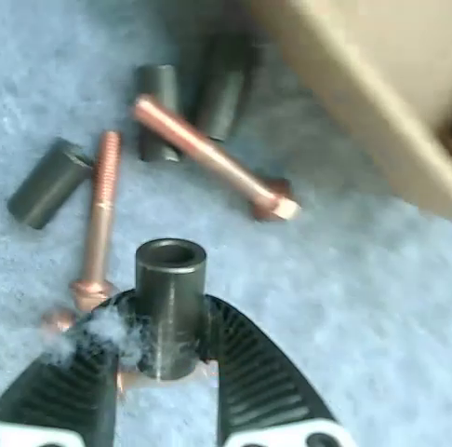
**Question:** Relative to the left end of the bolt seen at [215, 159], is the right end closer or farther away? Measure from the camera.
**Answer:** Farther away

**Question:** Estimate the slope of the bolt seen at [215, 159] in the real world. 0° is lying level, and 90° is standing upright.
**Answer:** 13°

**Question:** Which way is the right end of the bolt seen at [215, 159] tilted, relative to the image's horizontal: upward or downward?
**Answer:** Downward

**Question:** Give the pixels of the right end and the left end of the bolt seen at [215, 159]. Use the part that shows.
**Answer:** [295, 215] and [134, 102]

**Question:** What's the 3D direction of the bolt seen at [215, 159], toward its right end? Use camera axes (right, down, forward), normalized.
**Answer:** x=0.76, y=0.48, z=0.44

